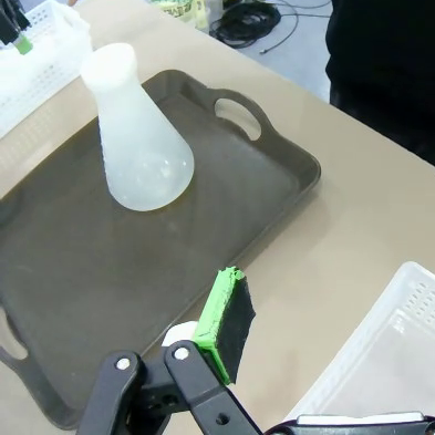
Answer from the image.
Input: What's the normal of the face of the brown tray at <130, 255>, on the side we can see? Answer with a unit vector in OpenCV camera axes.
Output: x=-0.18, y=-0.49, z=-0.85
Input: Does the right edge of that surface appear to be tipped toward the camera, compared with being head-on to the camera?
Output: Yes
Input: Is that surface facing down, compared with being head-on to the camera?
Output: No
